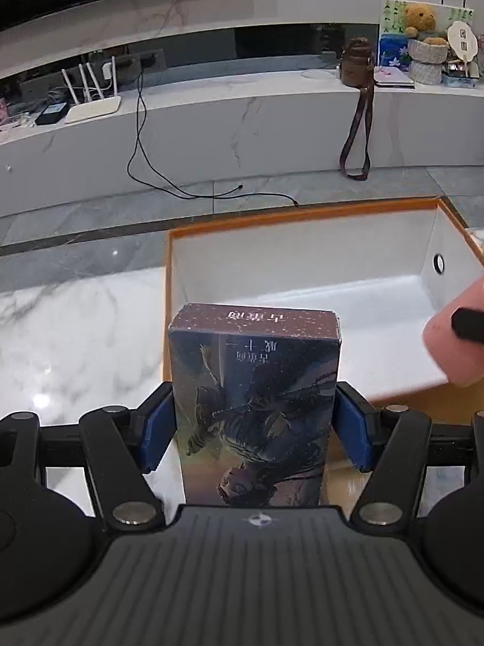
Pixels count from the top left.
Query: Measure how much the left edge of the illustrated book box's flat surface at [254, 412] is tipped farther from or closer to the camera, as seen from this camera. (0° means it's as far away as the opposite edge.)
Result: 5 degrees farther from the camera.
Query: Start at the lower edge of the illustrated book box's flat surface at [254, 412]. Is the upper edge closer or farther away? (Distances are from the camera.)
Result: Closer.
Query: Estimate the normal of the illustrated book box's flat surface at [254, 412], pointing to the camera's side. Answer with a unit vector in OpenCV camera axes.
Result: [-0.10, 0.32, -0.94]
